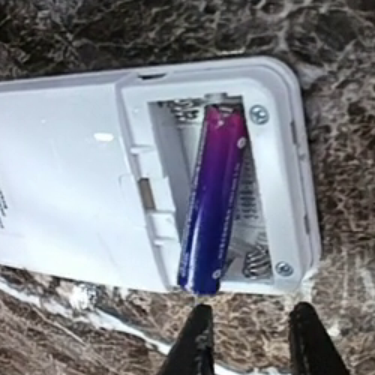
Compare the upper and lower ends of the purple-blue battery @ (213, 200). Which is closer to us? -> The upper end.
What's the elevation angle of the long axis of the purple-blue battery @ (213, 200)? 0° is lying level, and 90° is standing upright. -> 12 degrees.
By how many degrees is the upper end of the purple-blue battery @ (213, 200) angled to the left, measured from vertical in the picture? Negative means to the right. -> -9
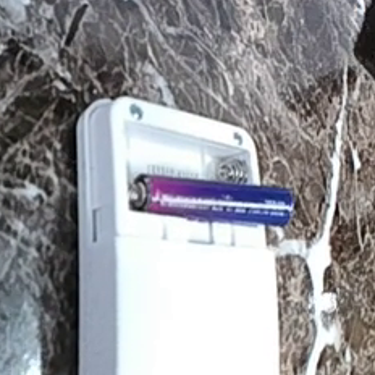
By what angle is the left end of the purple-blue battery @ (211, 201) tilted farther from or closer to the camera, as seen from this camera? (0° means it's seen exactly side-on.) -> Closer to the camera by 31 degrees.
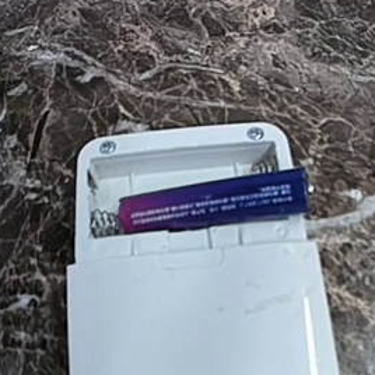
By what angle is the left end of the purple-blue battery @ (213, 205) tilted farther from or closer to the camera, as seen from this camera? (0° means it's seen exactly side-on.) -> Farther from the camera by 8 degrees.
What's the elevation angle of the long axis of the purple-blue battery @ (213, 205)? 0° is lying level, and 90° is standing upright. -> 11 degrees.
